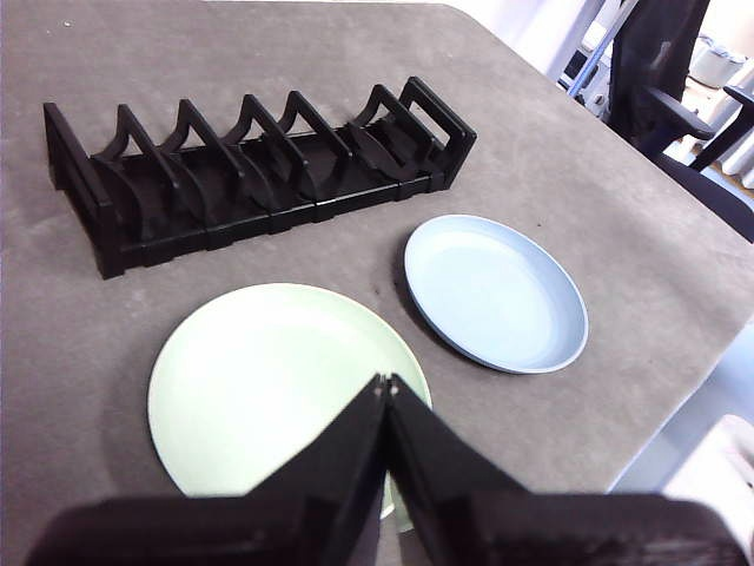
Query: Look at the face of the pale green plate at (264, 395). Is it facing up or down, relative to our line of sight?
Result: Up.
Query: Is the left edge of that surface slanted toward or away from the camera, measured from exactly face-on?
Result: Toward.
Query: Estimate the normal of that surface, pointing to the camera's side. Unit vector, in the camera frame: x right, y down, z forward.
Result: (0.33, -0.58, -0.75)
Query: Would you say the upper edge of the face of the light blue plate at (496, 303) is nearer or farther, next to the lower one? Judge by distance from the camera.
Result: Farther.
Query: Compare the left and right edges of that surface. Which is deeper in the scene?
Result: Right.
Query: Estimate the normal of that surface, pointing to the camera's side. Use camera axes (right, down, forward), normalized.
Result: (0.32, -0.63, -0.70)
